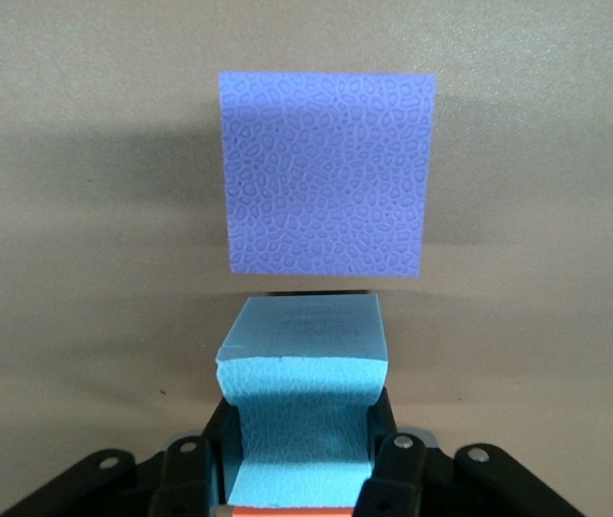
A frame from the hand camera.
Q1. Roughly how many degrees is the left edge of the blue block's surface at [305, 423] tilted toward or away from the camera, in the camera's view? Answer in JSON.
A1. {"direction": "away", "degrees": 5}

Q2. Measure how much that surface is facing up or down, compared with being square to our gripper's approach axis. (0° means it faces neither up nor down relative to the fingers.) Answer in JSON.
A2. {"direction": "down", "degrees": 10}

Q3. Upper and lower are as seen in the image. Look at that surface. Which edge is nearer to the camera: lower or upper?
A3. upper

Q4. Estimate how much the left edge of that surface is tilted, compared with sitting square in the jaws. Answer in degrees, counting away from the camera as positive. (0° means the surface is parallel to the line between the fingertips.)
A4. 1

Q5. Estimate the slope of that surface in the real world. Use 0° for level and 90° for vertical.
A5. 3°

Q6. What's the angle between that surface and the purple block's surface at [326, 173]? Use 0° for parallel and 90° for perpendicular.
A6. 3°

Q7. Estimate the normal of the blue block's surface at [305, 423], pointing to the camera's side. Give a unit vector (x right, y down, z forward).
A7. (-0.07, 0.28, -0.96)

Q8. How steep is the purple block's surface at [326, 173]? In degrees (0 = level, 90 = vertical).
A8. 1°

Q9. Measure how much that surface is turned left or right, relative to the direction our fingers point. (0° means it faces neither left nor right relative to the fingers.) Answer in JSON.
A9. {"direction": "left", "degrees": 2}

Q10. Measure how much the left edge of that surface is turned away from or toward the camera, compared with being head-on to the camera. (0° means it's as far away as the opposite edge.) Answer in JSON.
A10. {"direction": "away", "degrees": 2}

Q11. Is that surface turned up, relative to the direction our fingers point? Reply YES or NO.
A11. NO

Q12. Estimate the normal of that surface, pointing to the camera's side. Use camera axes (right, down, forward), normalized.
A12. (-0.09, 0.33, -0.94)

